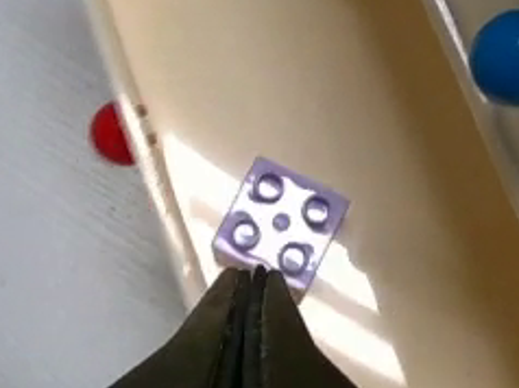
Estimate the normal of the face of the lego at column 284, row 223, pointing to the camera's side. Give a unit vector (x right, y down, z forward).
[-0.01, -0.20, -0.98]

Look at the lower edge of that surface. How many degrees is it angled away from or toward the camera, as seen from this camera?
9 degrees toward

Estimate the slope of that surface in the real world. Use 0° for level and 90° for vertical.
3 degrees

